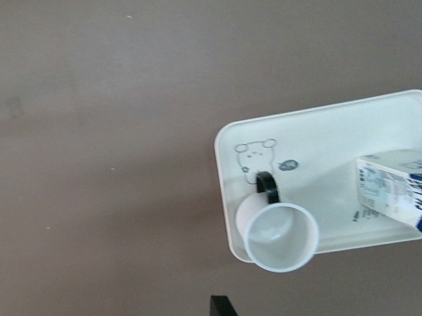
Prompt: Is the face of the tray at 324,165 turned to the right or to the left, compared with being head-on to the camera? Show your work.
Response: Normal (right, down, forward): (0.13, 0.17, -0.98)
Result: right

